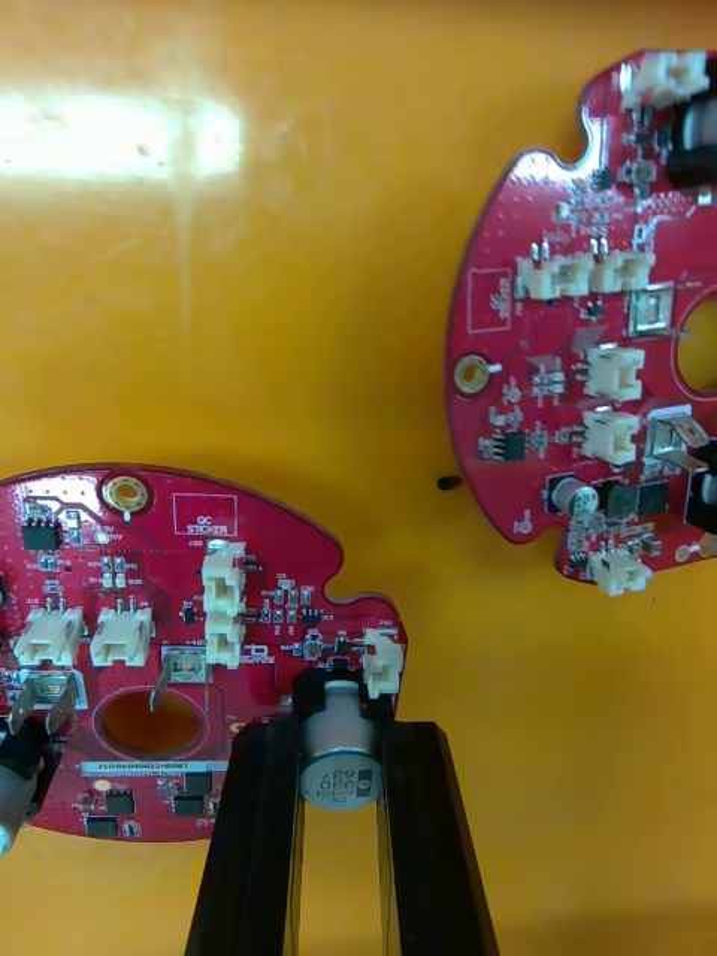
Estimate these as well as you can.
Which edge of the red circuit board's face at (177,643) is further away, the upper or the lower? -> Lower
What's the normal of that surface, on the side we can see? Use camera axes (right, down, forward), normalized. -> x=0.11, y=0.37, z=-0.92
